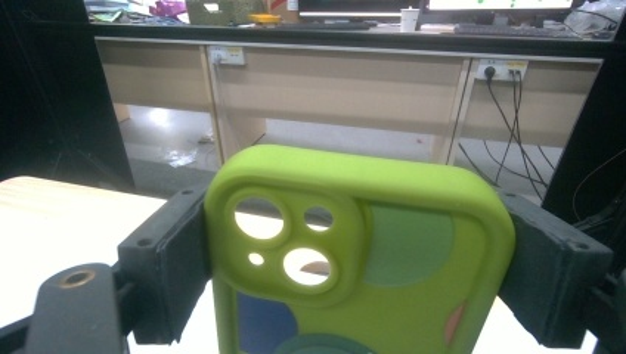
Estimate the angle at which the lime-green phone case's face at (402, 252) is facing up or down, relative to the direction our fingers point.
1° down
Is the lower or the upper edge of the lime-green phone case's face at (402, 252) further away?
the lower edge
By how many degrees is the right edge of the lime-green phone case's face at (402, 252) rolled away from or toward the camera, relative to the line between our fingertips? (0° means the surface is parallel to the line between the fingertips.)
7° toward the camera
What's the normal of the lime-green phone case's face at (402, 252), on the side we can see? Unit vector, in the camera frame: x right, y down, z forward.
(-0.11, 0.32, -0.94)
